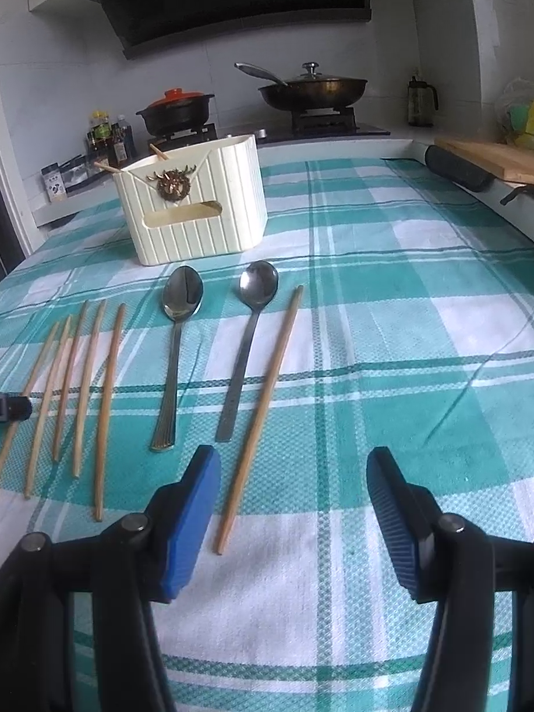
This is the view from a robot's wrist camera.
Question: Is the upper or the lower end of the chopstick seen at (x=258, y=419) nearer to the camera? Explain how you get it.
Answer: Ends: lower (x=218, y=554); upper (x=300, y=285)
Axis, upper to lower (right, down, forward): x=-0.22, y=0.65, z=-0.73
Result: The lower end

